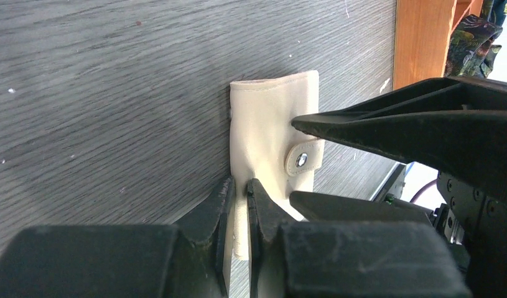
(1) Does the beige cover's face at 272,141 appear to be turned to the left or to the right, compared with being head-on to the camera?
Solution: To the right.
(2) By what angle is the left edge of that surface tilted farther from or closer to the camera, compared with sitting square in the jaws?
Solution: Closer to the camera by 34 degrees.
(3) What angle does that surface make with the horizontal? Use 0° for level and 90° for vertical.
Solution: 12 degrees.
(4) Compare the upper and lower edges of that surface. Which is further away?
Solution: The lower edge.
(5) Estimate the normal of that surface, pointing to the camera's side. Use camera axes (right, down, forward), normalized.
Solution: x=0.59, y=0.33, z=-0.74
